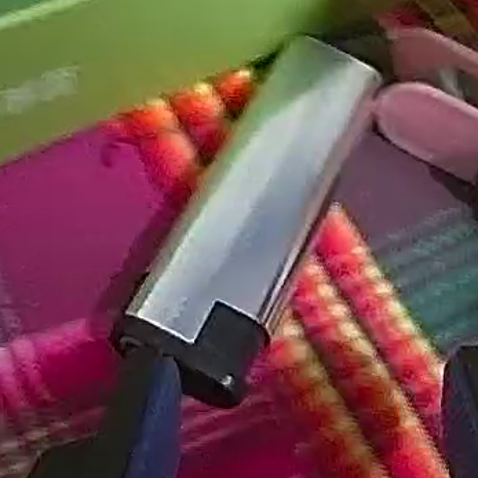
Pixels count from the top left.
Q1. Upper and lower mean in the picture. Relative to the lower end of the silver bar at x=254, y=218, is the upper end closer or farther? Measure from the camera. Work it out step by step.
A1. Ends: upper x=337, y=49; lower x=171, y=387
Axis, lower to upper (right, down, forward): (0.36, -0.73, 0.57)
Result: Farther

